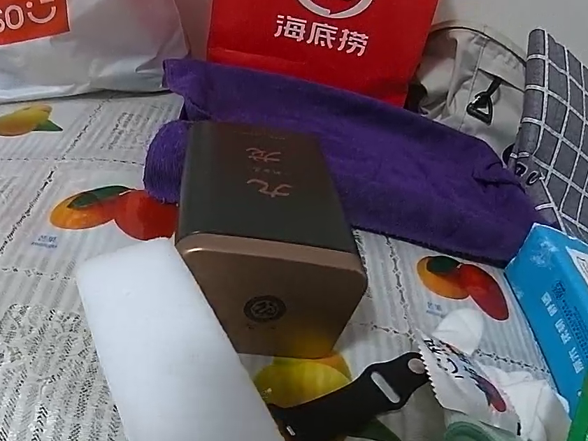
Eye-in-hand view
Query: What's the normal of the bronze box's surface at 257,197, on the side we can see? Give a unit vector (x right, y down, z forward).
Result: x=0.25, y=-0.78, z=-0.58
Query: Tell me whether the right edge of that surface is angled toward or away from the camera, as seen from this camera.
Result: away
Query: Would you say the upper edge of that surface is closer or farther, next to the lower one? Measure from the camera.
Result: farther
